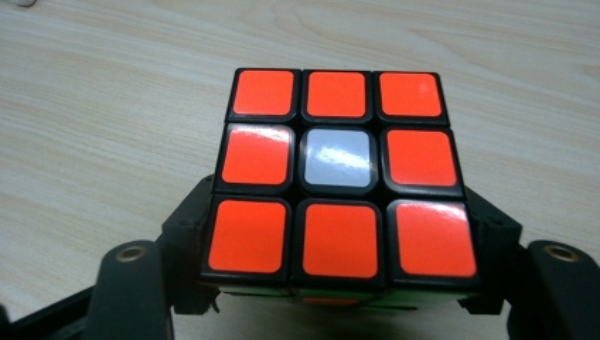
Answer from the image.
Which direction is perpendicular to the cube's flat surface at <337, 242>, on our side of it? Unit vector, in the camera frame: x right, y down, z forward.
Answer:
(-0.02, -0.48, -0.87)
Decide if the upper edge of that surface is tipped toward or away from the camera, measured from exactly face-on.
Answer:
Away
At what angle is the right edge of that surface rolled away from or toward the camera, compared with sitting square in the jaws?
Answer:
Toward by 2 degrees
